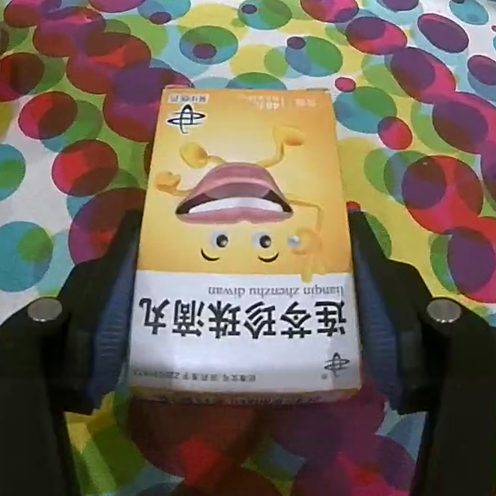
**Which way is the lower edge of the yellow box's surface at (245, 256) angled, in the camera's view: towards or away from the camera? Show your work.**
Normal (right, down, forward): (0.02, -0.37, -0.93)
Result: towards

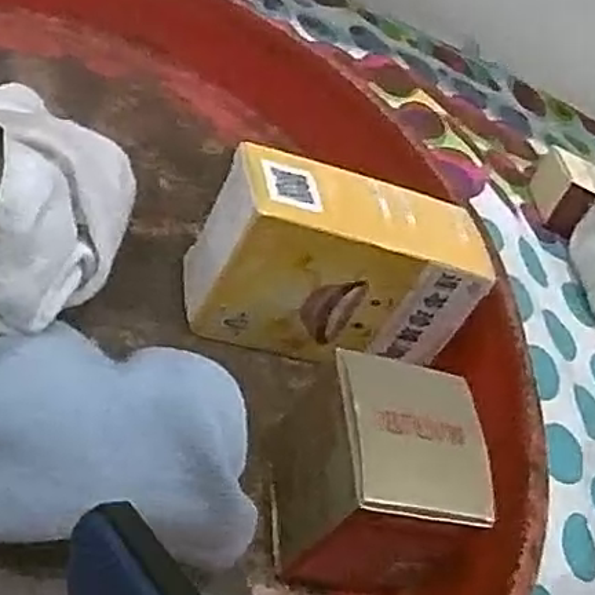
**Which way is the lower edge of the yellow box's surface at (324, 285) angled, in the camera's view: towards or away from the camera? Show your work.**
Normal (right, down, forward): (0.16, 0.74, -0.66)
Result: away

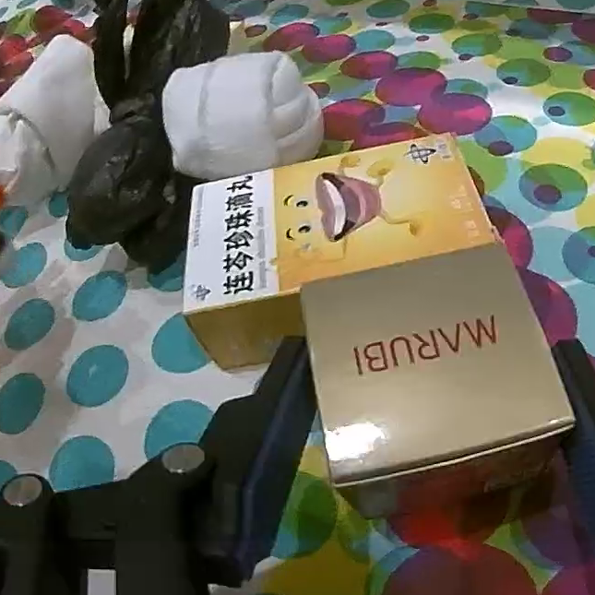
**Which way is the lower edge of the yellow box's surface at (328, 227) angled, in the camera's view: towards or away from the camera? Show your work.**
Normal (right, down, forward): (-0.25, -0.57, -0.79)
Result: towards

